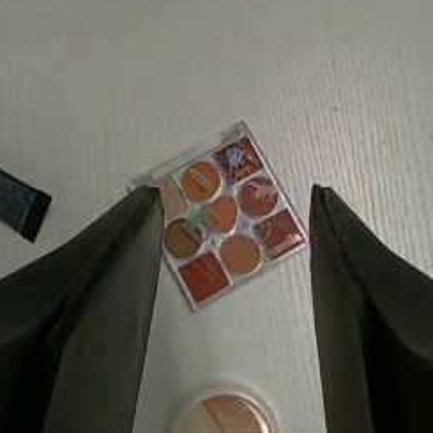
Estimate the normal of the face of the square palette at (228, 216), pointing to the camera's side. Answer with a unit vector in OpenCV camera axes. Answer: x=-0.02, y=-0.13, z=-0.99
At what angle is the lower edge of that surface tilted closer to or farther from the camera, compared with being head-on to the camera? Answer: 8° closer
